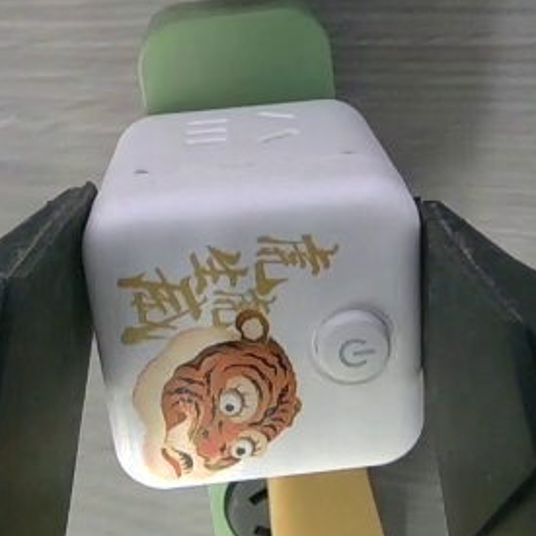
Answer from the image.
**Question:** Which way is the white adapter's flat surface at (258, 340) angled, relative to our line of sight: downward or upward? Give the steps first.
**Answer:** Normal (right, down, forward): x=0.04, y=0.42, z=-0.91
Result: Down.

